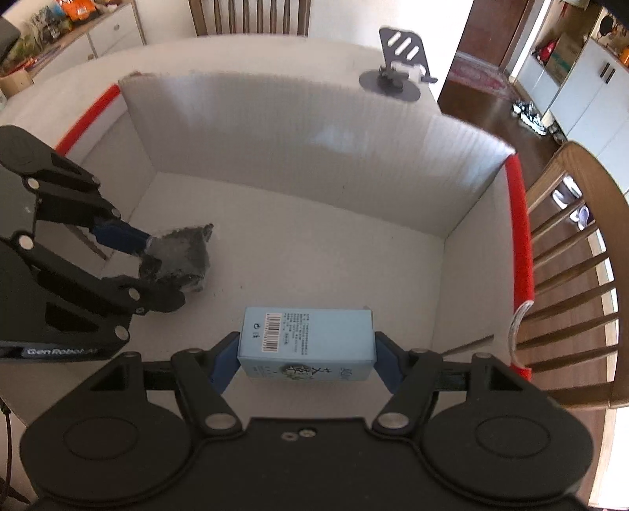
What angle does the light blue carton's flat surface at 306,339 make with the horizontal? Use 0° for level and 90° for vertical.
13°

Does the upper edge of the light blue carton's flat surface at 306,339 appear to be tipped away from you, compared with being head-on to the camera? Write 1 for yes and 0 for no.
1

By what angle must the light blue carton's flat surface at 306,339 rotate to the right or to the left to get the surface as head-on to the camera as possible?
turn it 3° right

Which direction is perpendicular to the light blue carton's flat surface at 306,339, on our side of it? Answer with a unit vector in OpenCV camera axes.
x=-0.02, y=-0.61, z=-0.79

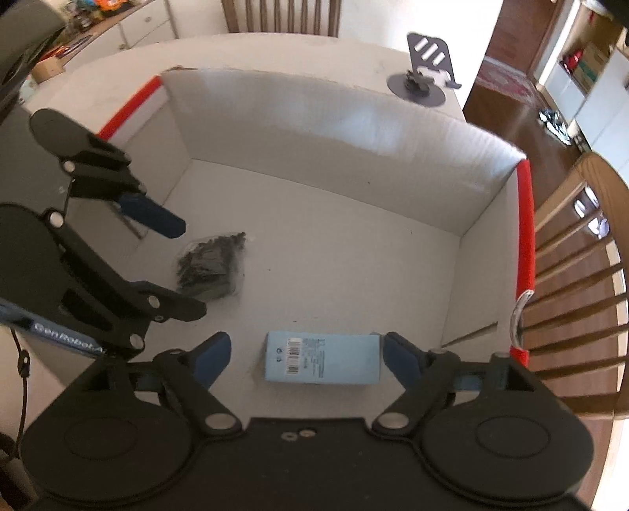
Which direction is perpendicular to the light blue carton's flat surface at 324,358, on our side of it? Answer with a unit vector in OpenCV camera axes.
x=0.01, y=-0.42, z=-0.91

